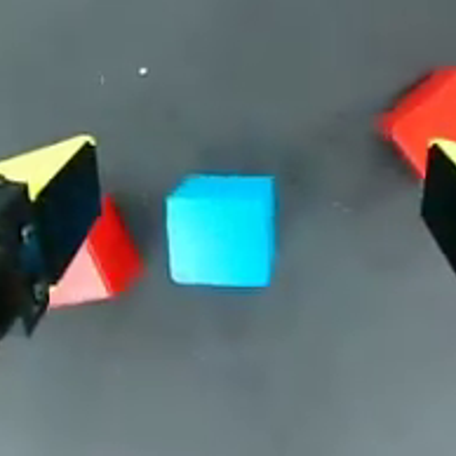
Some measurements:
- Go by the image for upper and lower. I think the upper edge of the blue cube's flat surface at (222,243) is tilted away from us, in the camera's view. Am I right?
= nope
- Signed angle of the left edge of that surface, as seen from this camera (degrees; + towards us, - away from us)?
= -8
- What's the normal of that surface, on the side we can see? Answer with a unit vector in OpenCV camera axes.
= x=-0.12, y=0.31, z=-0.94
